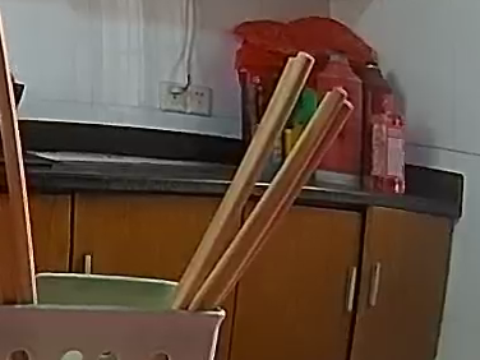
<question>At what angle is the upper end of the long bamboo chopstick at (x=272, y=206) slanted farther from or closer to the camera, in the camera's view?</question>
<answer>1° closer to the camera.</answer>
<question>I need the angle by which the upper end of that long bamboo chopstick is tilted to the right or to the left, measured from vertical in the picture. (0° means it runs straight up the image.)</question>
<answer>34° to the right.</answer>
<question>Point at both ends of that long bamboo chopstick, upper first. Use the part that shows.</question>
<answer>(x=344, y=92) and (x=194, y=318)</answer>
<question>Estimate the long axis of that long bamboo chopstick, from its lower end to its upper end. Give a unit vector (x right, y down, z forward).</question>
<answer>(0.57, -0.82, -0.02)</answer>
